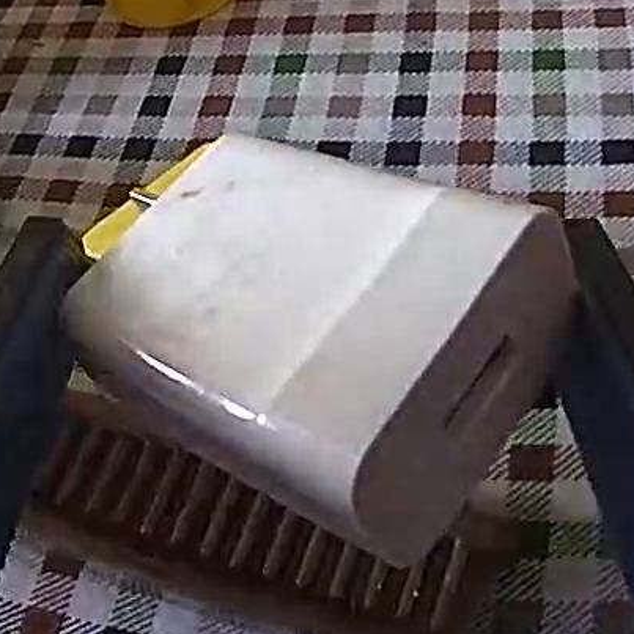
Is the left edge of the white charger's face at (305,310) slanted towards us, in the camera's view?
no

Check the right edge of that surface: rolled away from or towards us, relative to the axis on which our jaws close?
towards

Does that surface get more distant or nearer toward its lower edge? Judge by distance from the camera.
nearer

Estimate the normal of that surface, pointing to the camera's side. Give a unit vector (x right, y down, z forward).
[-0.36, -0.59, -0.73]

